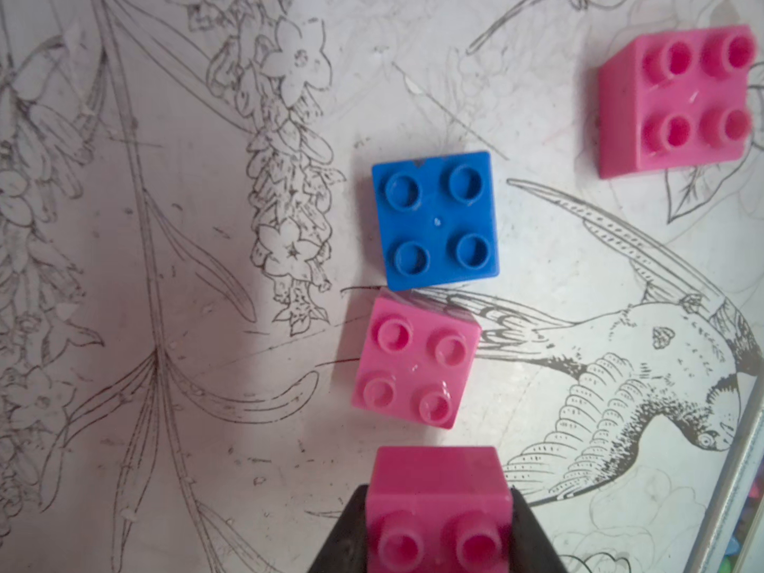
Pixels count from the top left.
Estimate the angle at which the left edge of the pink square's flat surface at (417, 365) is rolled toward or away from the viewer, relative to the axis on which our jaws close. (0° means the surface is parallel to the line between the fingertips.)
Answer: 2° toward.
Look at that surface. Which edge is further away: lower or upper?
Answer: Lower.
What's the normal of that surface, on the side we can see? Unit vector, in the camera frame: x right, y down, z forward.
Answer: (-0.12, 0.13, -0.98)
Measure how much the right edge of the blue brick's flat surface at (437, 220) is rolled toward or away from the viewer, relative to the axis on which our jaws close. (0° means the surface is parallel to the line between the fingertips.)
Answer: 3° away.
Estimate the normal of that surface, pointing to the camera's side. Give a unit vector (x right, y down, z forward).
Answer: (-0.11, 0.15, -0.98)
